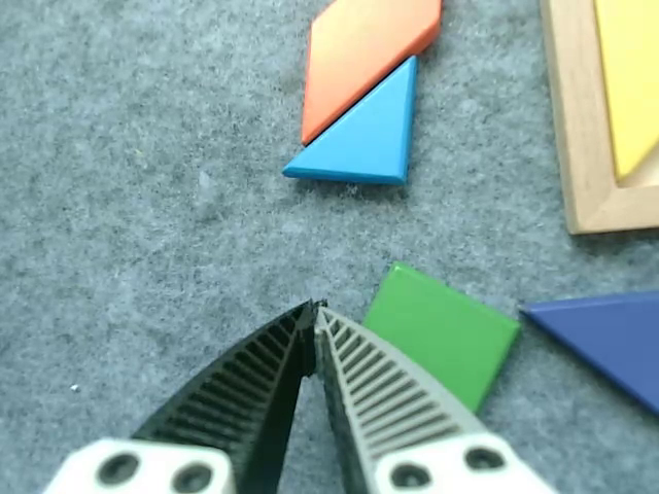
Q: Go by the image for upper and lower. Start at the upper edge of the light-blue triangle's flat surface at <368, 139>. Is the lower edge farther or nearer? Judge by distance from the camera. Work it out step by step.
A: Normal (right, down, forward): [-0.19, -0.10, -0.98]
Result: Nearer
